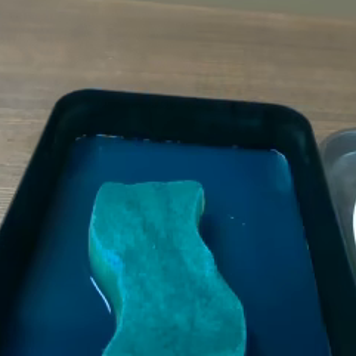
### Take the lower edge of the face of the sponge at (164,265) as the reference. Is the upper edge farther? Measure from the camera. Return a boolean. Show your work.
Normal (right, down, forward): (0.04, -0.71, -0.70)
Result: true

